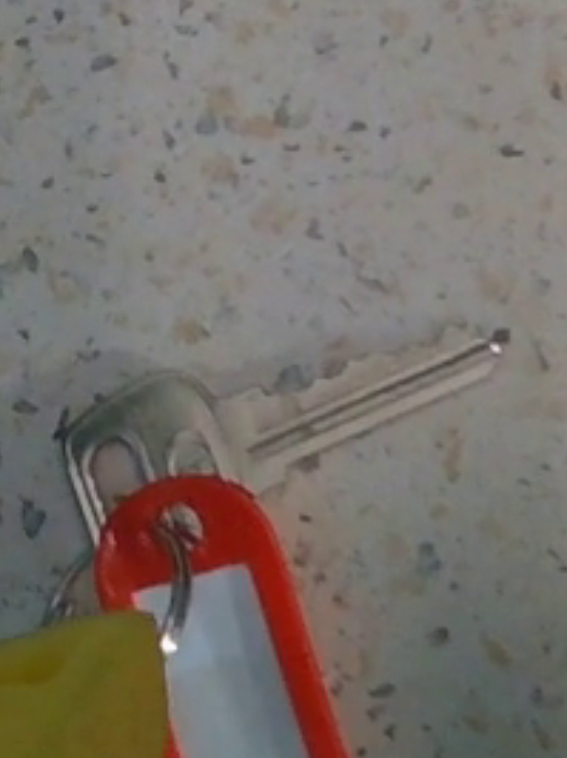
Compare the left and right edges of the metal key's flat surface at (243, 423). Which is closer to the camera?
Right.

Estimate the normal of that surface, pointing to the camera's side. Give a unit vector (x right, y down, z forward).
[-0.21, -0.02, -0.98]

